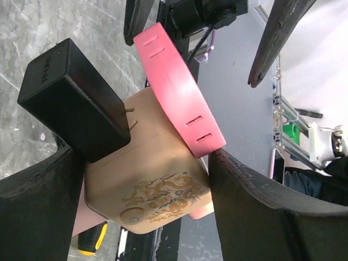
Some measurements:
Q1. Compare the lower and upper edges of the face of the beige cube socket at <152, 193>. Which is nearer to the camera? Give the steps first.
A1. Normal (right, down, forward): (0.23, 0.51, -0.83)
Result: The upper edge

